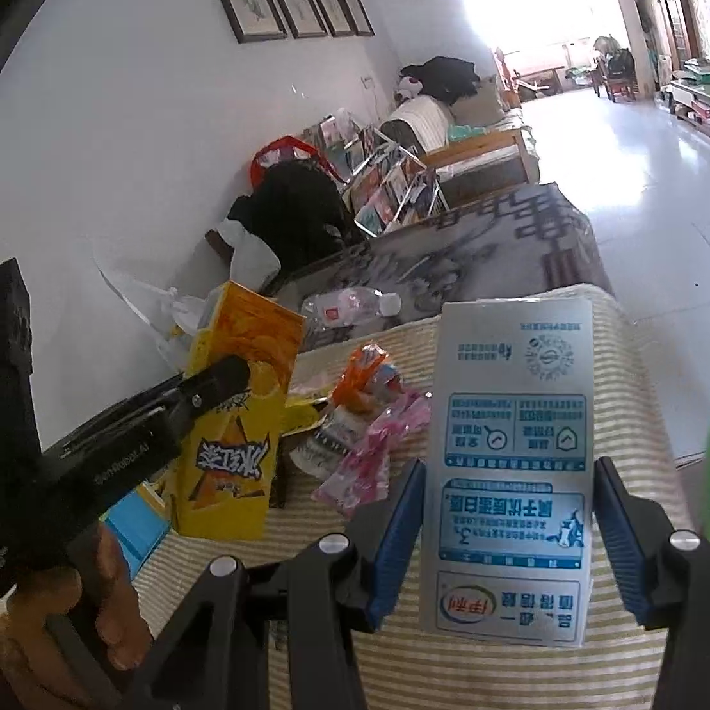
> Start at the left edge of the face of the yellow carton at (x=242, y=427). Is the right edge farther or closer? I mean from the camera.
Farther.
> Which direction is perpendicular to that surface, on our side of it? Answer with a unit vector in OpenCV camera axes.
[0.62, 0.01, -0.79]
